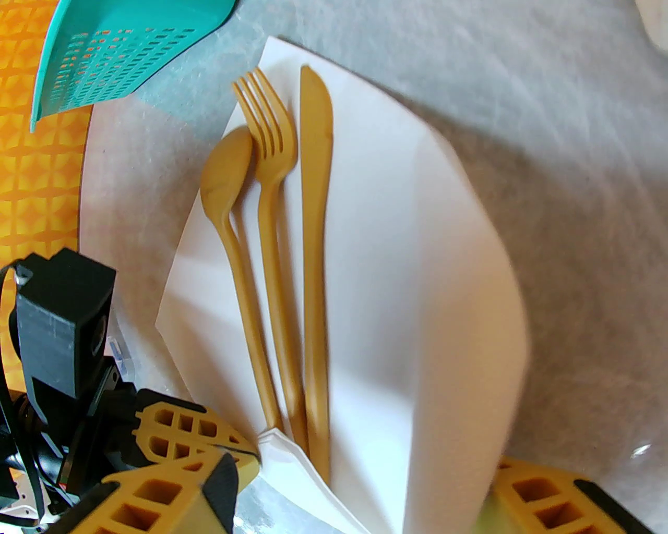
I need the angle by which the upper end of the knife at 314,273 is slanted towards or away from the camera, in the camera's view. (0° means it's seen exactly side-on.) 8 degrees towards the camera
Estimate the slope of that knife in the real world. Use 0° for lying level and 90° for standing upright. 1 degree
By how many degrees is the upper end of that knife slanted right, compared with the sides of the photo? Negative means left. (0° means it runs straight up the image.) 0
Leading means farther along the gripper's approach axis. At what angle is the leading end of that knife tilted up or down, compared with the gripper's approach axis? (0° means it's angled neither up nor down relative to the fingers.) 70 degrees up
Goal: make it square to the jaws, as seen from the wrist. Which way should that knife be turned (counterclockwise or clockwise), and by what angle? turn it 1 degree counterclockwise
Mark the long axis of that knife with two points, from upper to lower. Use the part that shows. 317,65 and 319,484
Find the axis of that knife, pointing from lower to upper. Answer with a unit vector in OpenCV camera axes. (0.00, -1.00, -0.07)
